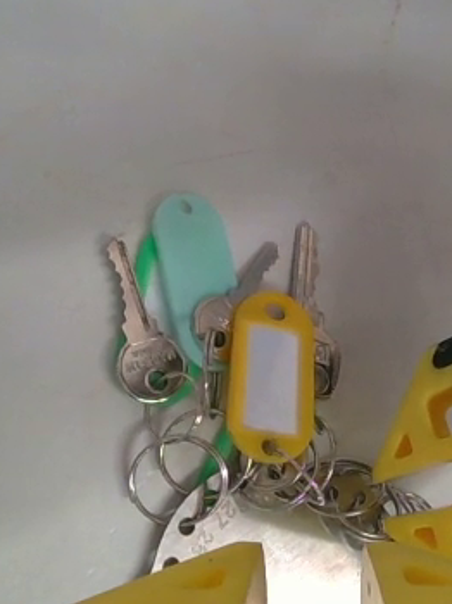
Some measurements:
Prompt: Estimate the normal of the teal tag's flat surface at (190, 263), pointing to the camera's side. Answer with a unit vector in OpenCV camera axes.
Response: x=0.40, y=-0.21, z=-0.89

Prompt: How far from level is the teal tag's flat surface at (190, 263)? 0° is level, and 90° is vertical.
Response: 2 deg.

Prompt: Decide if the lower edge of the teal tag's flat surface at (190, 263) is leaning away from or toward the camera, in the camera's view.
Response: Toward the camera.

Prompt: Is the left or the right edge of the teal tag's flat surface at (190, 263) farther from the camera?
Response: The right edge.

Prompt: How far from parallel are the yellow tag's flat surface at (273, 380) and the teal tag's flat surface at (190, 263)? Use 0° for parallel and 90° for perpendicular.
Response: 14 deg.

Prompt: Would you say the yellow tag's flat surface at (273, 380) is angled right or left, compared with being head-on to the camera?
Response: Right.

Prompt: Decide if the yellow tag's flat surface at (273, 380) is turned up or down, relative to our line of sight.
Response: Up.

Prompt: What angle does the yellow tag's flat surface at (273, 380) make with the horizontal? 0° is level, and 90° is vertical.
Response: 16 deg.

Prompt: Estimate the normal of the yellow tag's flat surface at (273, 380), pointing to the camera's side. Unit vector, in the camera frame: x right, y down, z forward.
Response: x=0.28, y=-0.42, z=-0.86

